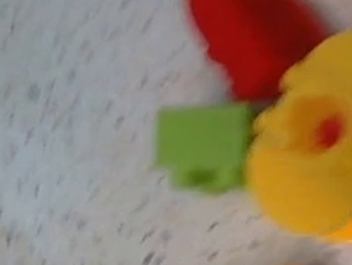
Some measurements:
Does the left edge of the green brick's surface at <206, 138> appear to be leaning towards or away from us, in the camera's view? away
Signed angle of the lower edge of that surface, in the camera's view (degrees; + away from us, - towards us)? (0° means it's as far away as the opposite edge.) -11
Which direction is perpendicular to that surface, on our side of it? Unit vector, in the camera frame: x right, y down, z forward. [-0.51, -0.17, -0.85]
